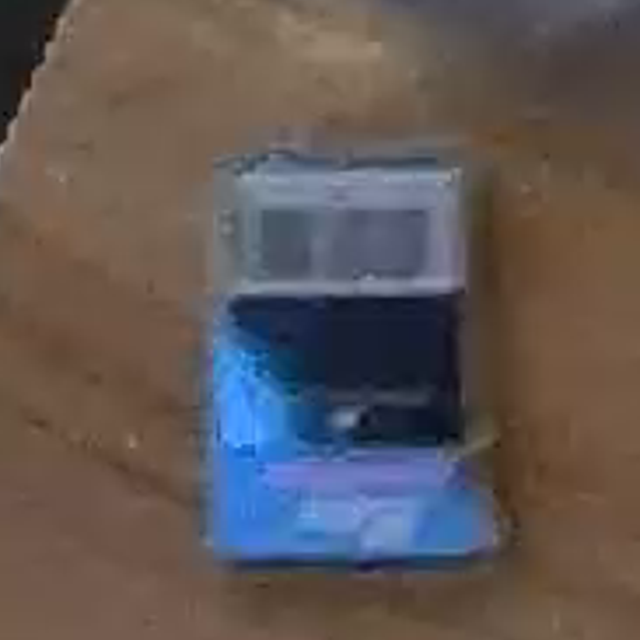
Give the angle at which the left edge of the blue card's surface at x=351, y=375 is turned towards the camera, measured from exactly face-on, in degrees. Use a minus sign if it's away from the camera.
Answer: -10
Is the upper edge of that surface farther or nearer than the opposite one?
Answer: farther
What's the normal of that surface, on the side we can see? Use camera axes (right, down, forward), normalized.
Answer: (-0.18, -0.35, -0.92)
